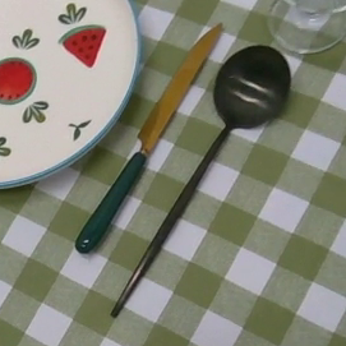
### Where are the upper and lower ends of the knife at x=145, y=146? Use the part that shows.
x=216, y=22 and x=83, y=254

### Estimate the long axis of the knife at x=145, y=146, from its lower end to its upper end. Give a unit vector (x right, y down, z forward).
x=0.44, y=-0.79, z=0.43

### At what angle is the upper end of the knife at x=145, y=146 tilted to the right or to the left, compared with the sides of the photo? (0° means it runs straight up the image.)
30° right

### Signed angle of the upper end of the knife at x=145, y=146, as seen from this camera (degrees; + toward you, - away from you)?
-28

